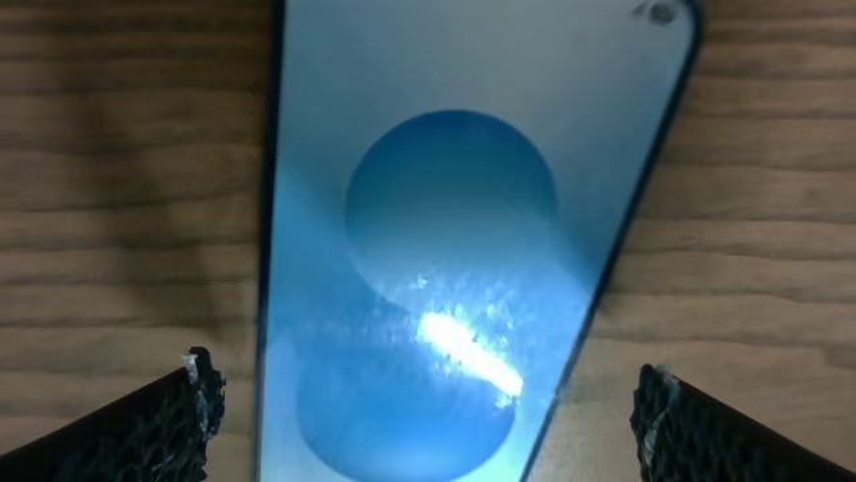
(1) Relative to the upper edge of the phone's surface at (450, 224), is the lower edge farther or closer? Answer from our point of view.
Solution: farther
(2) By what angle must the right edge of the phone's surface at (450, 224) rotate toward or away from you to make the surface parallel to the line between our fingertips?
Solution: turn it 4 deg toward me
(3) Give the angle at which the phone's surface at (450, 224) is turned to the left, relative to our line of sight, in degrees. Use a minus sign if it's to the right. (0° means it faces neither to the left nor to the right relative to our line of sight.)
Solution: -6
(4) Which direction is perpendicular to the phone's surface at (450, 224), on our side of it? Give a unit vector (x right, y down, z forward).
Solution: [0.05, 0.40, -0.91]
